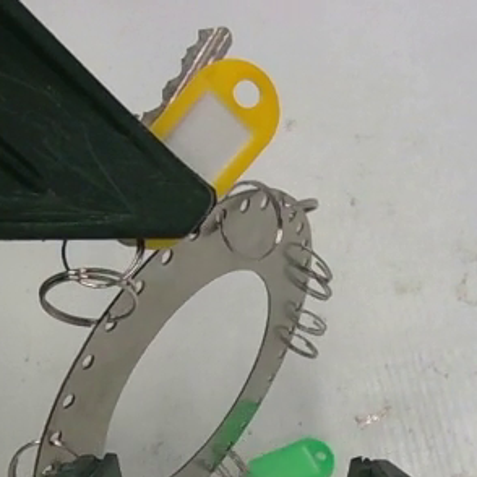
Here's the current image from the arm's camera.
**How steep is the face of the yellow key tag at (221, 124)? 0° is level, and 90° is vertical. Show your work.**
Normal (right, down, forward): (0.22, -0.06, -0.97)
Up: (-0.18, -0.55, -0.81)
Result: 38°

